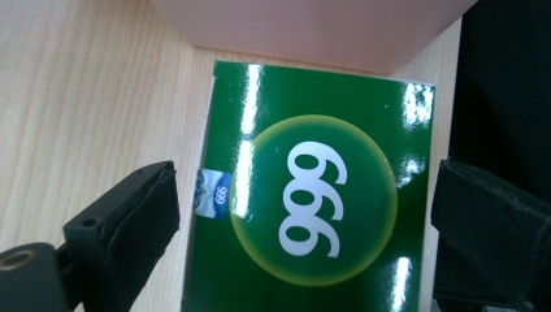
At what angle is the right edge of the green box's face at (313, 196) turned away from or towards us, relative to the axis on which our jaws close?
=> 1 degree towards us
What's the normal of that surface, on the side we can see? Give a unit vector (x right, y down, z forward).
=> (-0.01, -0.09, -1.00)
